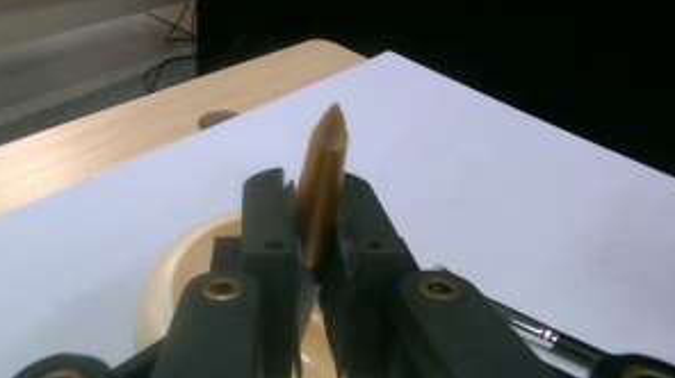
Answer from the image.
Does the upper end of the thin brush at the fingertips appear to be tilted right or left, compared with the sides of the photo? right
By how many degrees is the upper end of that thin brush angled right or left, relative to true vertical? left by 4 degrees
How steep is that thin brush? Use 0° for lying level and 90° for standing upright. 77 degrees
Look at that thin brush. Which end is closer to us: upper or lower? the upper end
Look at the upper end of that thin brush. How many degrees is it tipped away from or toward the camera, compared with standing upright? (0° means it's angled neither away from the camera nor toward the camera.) away from the camera by 12 degrees
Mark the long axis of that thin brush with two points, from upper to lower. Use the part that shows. <336, 103> and <308, 268>
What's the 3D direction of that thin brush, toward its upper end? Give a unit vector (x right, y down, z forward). [0.16, -0.89, -0.42]
